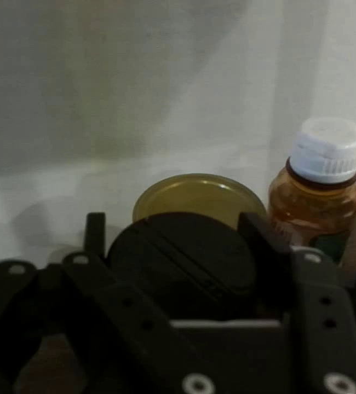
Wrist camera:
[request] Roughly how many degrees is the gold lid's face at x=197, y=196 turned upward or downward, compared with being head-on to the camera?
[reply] upward by 46 deg
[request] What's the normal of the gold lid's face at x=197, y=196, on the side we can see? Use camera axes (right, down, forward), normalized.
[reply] (-0.02, -0.72, -0.69)
